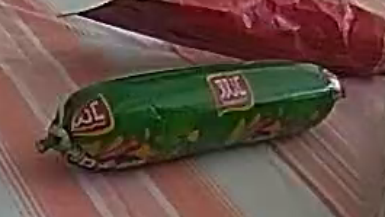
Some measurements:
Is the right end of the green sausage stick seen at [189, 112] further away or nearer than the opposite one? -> Further away.
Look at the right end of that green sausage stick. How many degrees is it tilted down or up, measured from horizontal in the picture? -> Up by 9 deg.
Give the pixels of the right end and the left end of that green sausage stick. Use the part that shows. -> [341, 92] and [38, 140]
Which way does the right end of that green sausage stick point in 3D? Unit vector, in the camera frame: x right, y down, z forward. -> x=0.79, y=-0.15, z=0.59
